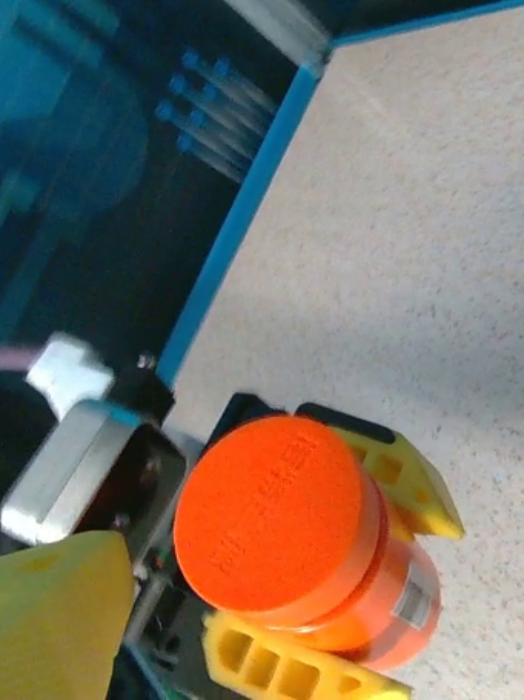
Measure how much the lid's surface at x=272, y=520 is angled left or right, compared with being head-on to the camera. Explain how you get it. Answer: Normal (right, down, forward): [-0.31, -0.54, -0.78]
Result: 18 deg left
